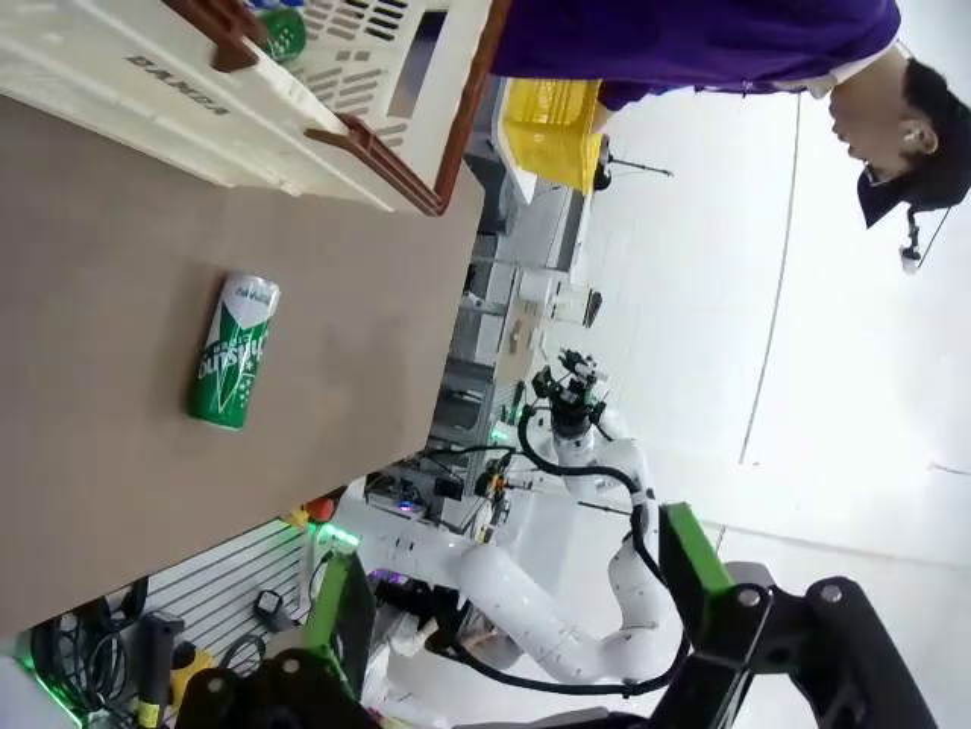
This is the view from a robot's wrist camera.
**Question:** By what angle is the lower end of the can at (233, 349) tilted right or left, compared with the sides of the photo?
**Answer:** left by 17°

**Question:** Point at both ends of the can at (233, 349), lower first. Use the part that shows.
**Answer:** (212, 424) and (257, 276)

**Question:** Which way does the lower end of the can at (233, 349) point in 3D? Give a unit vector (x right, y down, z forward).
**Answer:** (-0.30, 0.95, -0.06)

